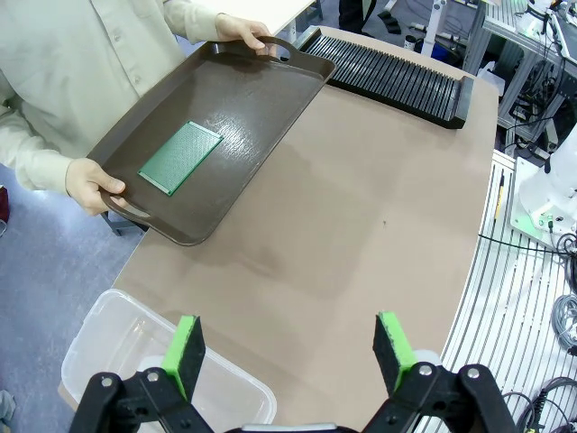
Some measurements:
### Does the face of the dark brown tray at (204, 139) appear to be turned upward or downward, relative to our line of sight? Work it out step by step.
Normal (right, down, forward): (-0.08, -0.48, -0.87)
Result: upward

